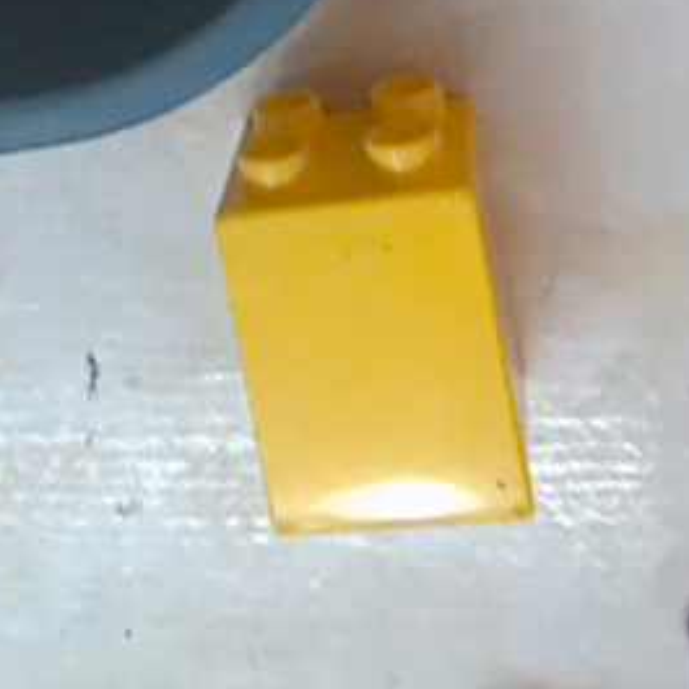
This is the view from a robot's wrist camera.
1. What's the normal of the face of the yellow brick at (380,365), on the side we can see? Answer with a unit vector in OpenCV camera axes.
x=-0.10, y=0.42, z=-0.90
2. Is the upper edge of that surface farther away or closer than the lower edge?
Closer.
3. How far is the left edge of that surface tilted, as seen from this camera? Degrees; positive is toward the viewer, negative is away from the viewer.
-5
